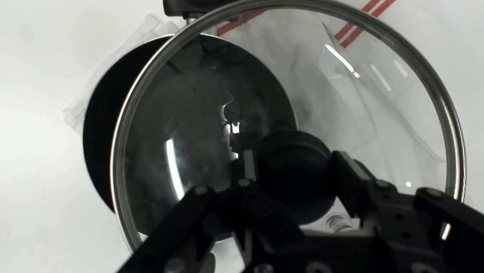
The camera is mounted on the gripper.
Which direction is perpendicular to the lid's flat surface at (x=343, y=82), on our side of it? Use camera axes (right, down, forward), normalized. x=0.05, y=0.15, z=-0.99
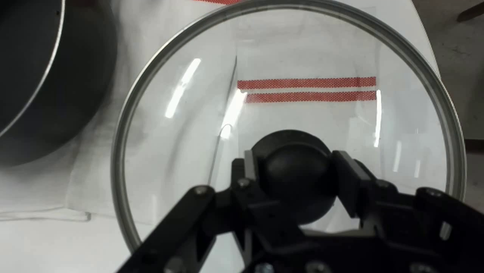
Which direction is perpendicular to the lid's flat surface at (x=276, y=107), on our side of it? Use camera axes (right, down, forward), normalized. x=-0.04, y=-0.05, z=-1.00
